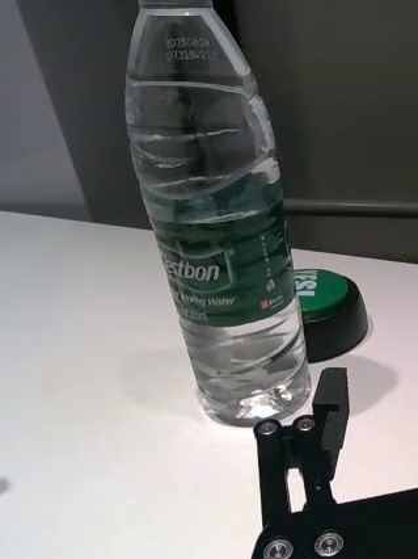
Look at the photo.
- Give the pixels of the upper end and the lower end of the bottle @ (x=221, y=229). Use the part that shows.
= (x=172, y=0) and (x=262, y=421)
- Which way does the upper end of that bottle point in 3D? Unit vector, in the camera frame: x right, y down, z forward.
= (-0.19, -0.90, -0.39)
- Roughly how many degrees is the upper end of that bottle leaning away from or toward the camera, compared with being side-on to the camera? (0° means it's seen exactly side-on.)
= 21 deg toward the camera
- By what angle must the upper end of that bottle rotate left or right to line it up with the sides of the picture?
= Turn it 12 deg right
